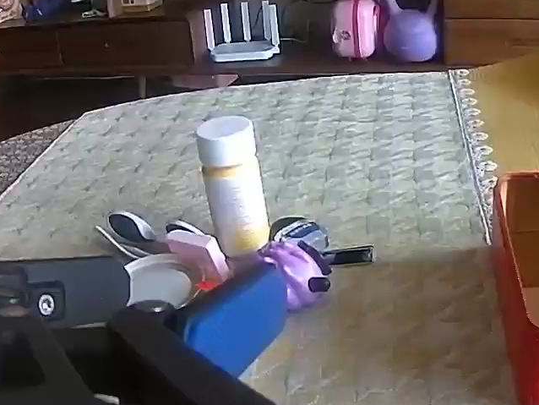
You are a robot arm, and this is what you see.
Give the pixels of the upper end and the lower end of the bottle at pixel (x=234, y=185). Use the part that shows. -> (x=222, y=116) and (x=248, y=254)
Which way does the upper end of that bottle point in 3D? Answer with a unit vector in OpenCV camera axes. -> (-0.14, -0.87, -0.47)
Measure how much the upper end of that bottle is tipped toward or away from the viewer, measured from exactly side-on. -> 26 deg toward
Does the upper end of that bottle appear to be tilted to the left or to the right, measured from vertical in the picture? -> left
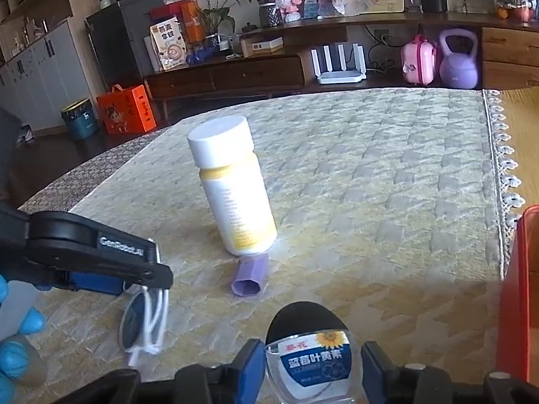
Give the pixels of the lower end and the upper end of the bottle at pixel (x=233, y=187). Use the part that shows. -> (x=254, y=255) and (x=213, y=118)
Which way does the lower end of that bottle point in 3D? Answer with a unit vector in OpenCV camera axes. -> (0.22, 0.84, 0.49)
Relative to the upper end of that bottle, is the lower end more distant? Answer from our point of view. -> yes
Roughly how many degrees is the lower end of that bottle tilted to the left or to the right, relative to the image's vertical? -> 17 deg right
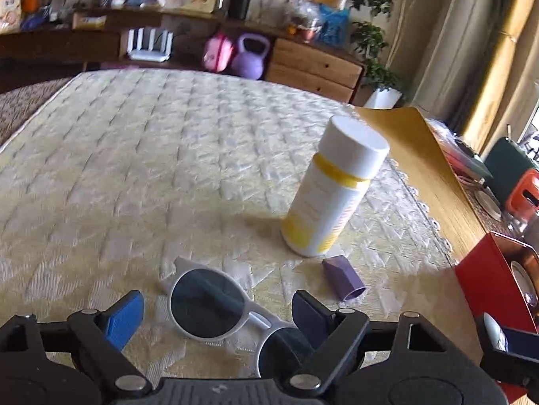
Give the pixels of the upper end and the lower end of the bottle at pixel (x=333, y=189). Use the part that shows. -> (x=365, y=124) and (x=297, y=253)
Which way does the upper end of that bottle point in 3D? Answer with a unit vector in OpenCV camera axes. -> (0.30, -0.75, -0.59)
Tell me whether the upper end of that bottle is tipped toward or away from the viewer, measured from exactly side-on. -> toward
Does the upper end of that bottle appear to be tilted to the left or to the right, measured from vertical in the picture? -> right
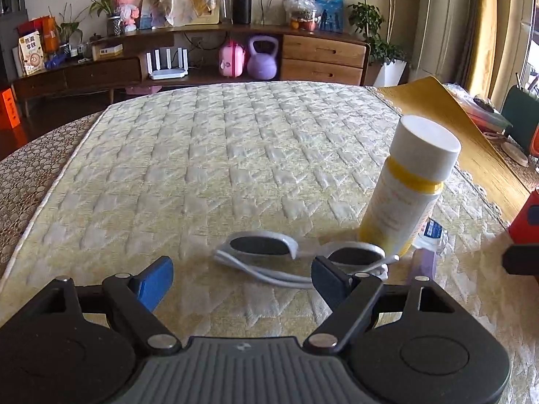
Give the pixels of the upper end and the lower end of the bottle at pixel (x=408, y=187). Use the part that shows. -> (x=434, y=121) and (x=376, y=250)
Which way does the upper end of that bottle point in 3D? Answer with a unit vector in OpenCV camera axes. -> (0.10, -0.76, -0.65)
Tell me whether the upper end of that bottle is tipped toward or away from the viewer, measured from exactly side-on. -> toward
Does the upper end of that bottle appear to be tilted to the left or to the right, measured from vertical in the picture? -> right
